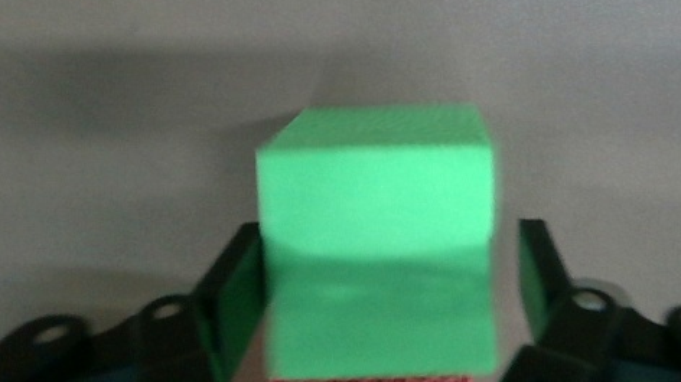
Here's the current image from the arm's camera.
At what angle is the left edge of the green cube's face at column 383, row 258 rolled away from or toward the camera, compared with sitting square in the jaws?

1 degree toward.

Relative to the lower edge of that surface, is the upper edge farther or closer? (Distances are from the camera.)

Closer.

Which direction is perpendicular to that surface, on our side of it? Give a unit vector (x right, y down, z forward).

[-0.13, 0.30, -0.95]

